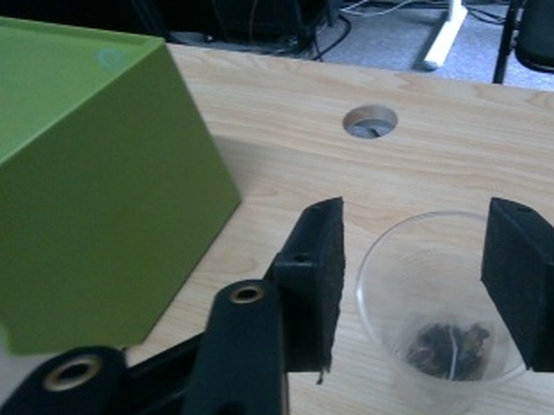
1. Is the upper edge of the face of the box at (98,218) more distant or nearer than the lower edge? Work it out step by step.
Normal (right, down, forward): (0.86, 0.20, -0.47)
Result: nearer
